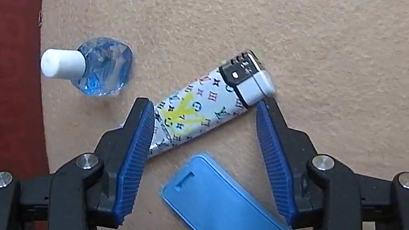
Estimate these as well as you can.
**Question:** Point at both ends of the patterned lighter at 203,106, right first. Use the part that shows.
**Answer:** 264,67 and 141,143

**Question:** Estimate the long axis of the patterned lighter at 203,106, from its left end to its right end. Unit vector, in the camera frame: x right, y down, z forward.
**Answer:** x=0.79, y=-0.48, z=-0.39

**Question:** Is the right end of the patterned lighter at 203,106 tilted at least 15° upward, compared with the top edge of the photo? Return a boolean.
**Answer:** true

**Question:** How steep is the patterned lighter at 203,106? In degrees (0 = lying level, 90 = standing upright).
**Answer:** 0°

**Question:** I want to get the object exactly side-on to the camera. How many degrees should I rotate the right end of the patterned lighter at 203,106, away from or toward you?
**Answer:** turn it away from me by 24°

